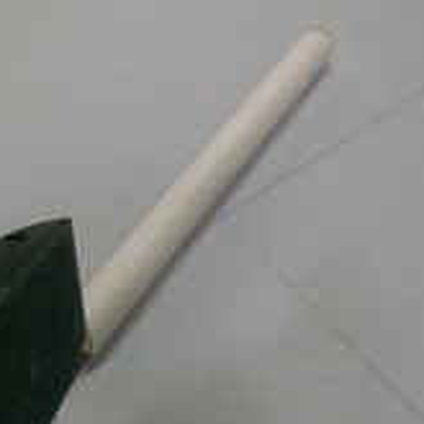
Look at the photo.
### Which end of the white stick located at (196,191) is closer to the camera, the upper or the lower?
Lower

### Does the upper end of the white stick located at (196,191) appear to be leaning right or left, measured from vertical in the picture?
Right

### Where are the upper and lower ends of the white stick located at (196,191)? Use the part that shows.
(327,31) and (74,340)

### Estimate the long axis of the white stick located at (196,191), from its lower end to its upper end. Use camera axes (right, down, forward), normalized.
x=0.53, y=-0.67, z=0.52

